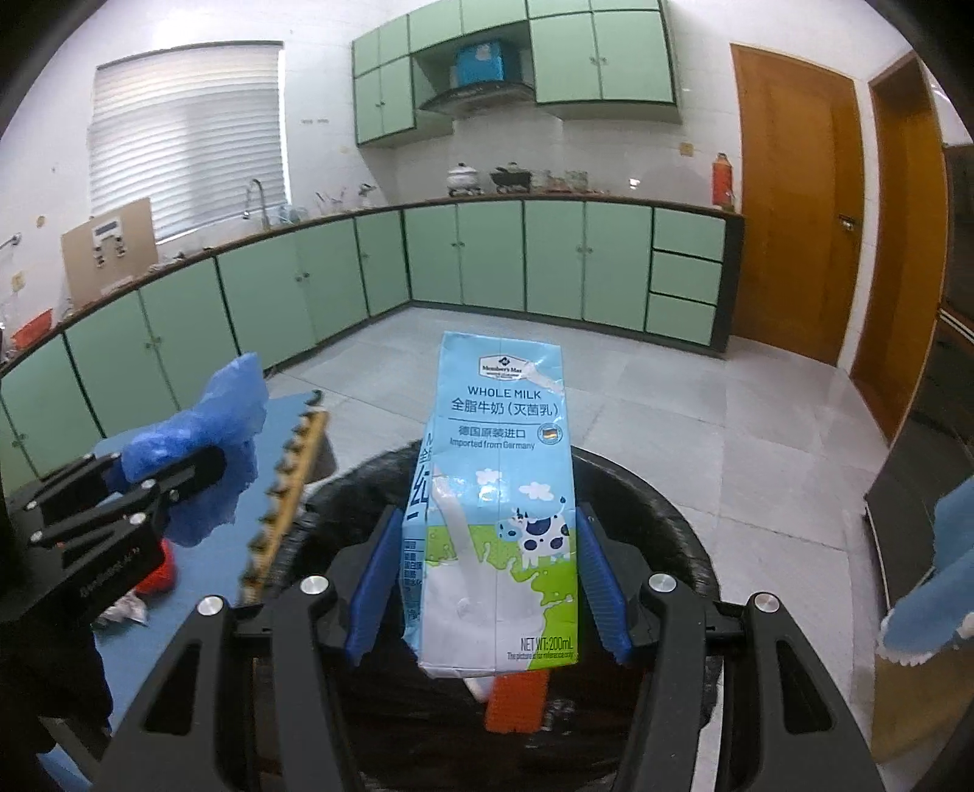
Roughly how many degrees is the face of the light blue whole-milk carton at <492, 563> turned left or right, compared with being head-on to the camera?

5 degrees right

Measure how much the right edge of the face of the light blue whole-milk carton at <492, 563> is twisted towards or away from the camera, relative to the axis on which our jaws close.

4 degrees away from the camera

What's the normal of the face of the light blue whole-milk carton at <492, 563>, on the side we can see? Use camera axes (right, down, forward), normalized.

[0.08, -0.53, -0.85]

